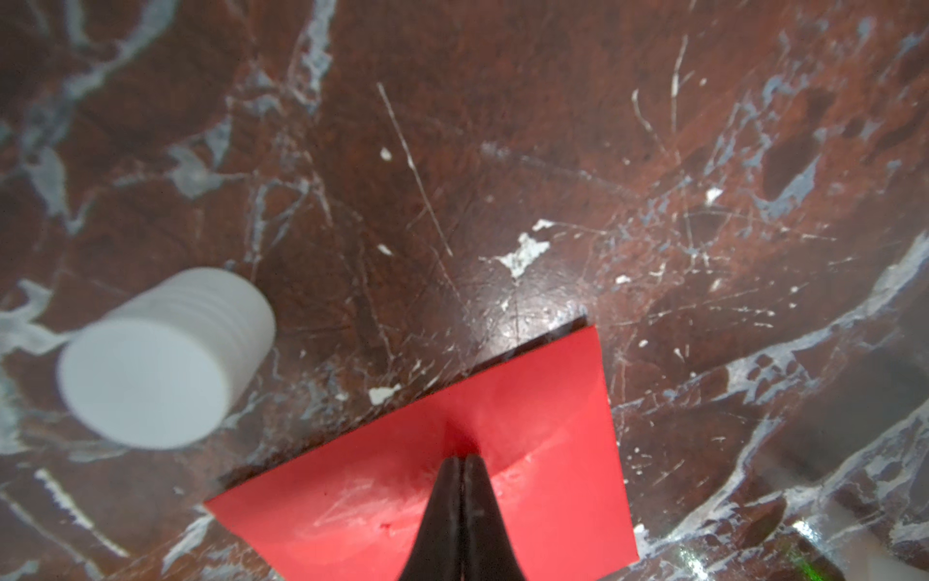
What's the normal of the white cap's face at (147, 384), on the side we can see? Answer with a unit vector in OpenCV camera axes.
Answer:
[0.17, 0.37, -0.91]
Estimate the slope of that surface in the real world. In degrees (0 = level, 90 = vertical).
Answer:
2°
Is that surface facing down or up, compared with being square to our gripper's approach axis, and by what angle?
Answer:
5° up
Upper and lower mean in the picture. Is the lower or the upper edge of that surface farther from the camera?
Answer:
the lower edge
